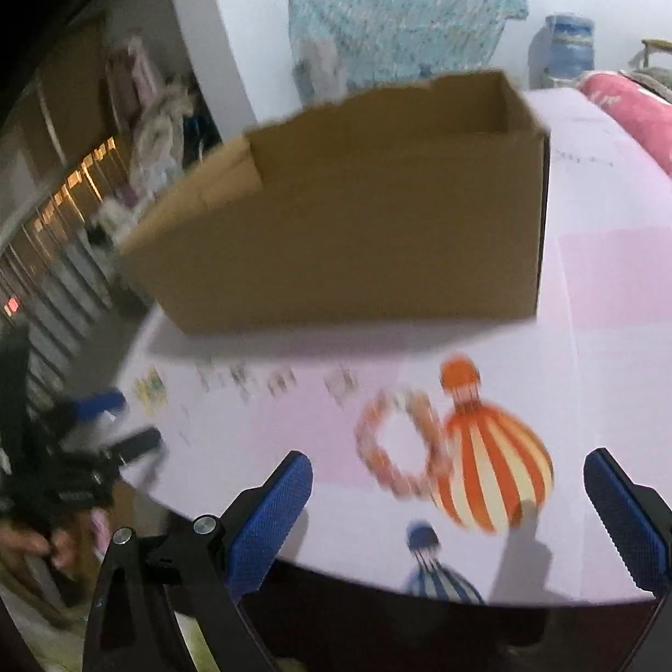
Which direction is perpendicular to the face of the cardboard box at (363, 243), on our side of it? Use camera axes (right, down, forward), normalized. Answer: (-0.24, 0.82, -0.51)
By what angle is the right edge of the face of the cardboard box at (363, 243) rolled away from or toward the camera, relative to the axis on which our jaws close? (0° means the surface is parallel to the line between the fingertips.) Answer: toward by 4°
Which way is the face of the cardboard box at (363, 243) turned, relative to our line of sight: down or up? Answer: down
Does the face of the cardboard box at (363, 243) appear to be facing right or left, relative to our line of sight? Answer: left
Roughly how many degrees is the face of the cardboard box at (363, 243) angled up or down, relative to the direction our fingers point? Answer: down by 45°
